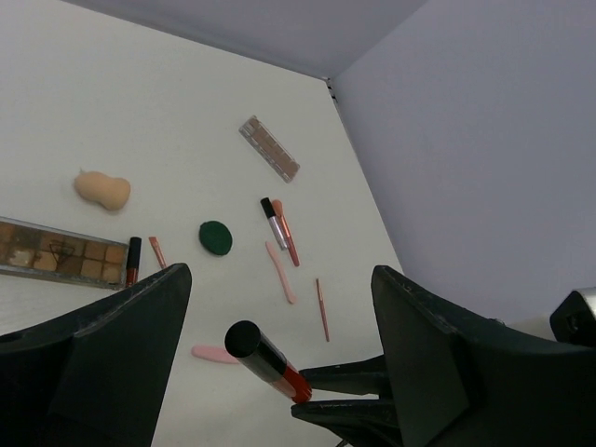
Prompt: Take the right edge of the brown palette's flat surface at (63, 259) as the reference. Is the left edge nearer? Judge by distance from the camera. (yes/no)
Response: yes

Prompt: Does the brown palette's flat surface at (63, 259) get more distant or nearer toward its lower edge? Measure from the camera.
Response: nearer

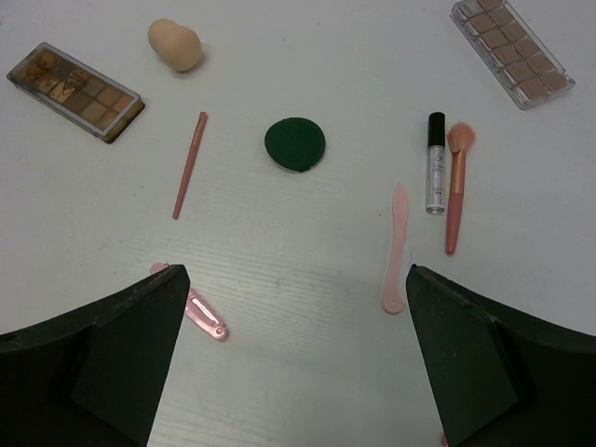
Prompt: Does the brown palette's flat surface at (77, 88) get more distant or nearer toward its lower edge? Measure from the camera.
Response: nearer

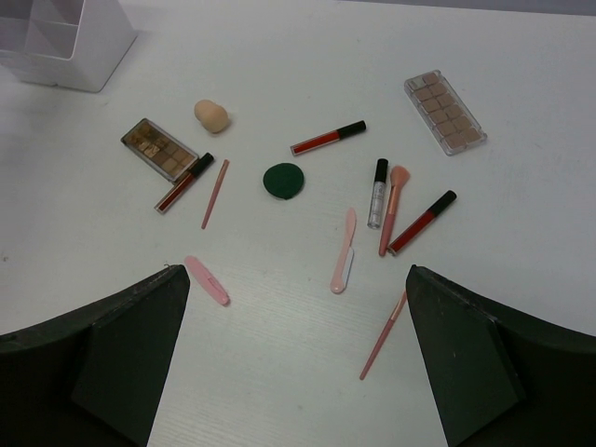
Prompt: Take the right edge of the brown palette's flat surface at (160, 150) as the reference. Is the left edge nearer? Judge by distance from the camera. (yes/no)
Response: no

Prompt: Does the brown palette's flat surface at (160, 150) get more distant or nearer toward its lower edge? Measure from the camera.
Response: nearer

